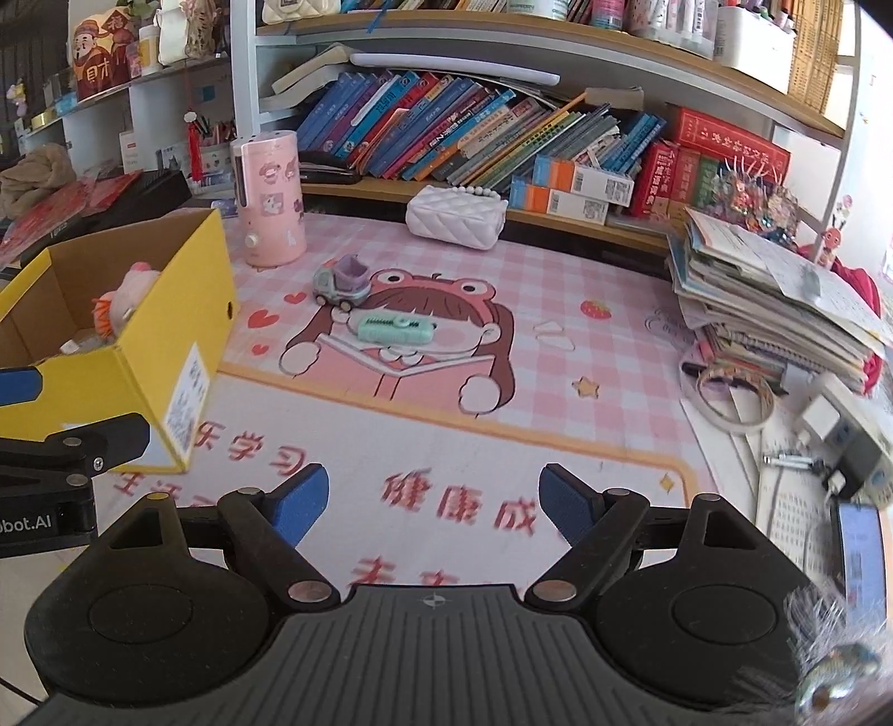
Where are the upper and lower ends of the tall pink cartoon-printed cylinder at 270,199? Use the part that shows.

260,133 and 282,265

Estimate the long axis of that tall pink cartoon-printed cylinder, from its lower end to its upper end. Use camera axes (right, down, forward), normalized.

[0.03, -0.75, -0.66]

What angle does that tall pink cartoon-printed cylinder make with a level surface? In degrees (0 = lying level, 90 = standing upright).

87°

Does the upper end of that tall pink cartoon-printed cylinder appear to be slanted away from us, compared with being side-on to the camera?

no

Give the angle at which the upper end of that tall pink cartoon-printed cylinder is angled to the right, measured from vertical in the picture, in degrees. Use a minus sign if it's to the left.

-9

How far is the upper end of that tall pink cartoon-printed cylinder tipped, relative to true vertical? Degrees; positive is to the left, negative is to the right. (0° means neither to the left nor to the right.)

3

